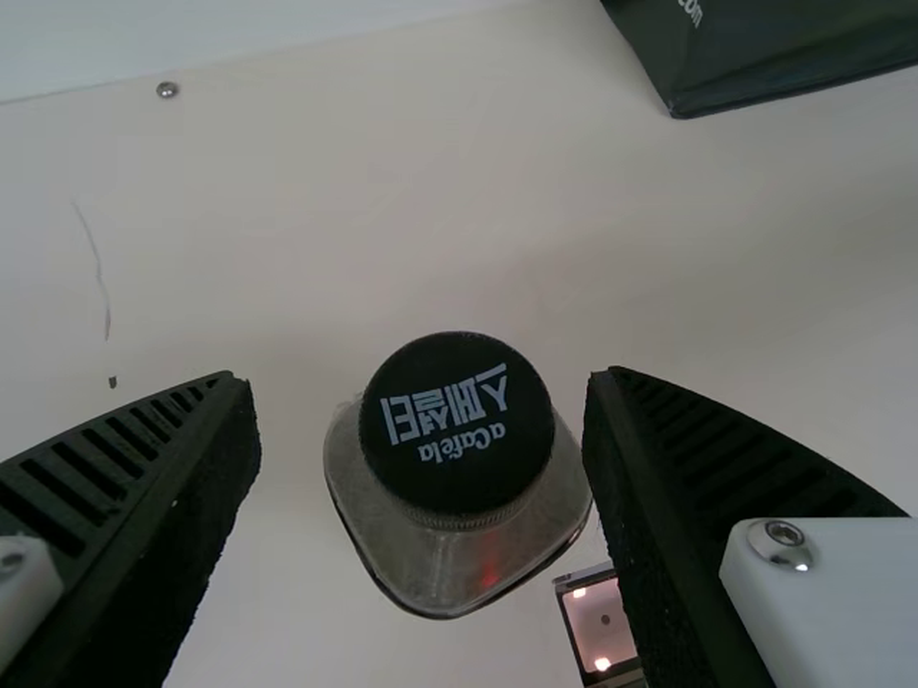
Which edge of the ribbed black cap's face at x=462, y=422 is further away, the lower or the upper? the upper edge
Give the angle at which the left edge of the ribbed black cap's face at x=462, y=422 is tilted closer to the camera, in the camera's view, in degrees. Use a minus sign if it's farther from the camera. 1
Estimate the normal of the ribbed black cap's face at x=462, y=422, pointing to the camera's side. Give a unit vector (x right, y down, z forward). (0.00, -0.40, -0.91)
